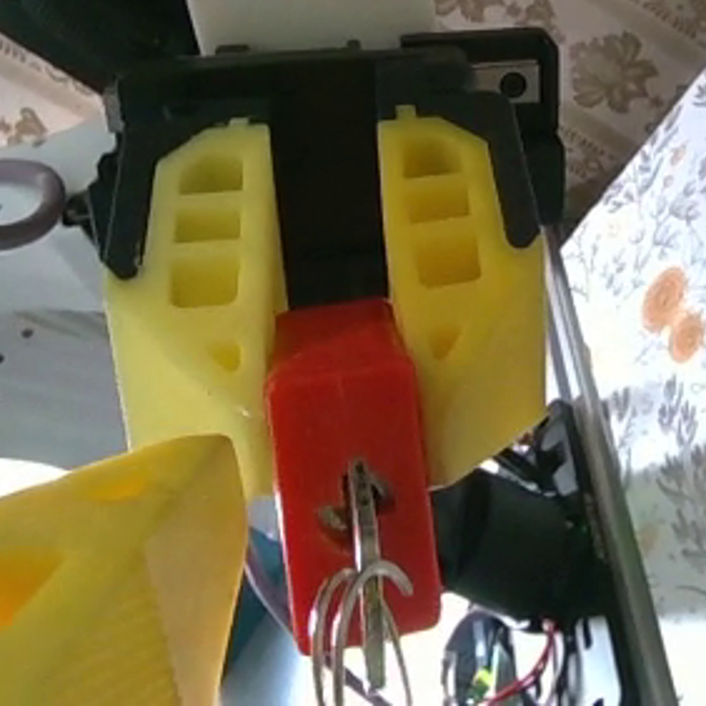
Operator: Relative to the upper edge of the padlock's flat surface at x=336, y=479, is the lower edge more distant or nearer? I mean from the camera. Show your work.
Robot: Normal (right, down, forward): [0.02, 0.29, -0.96]
Result: more distant
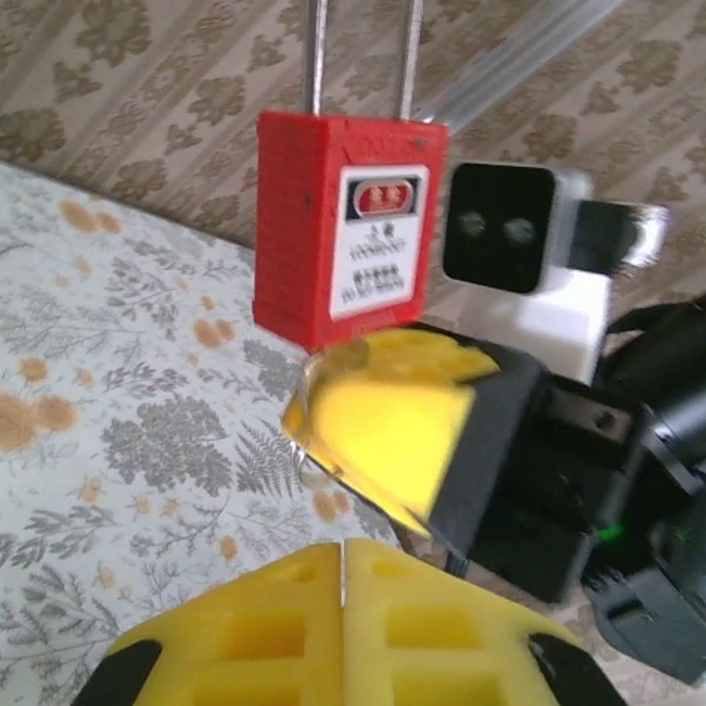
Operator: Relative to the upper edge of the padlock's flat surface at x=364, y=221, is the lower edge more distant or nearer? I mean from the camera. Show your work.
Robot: Normal (right, down, forward): [0.68, 0.37, -0.63]
Result: more distant
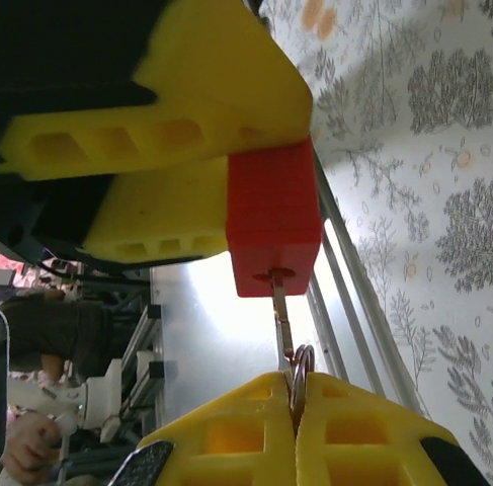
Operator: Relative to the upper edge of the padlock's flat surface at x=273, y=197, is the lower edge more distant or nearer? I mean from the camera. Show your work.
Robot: Normal (right, down, forward): [-0.07, -0.45, -0.89]
Result: nearer
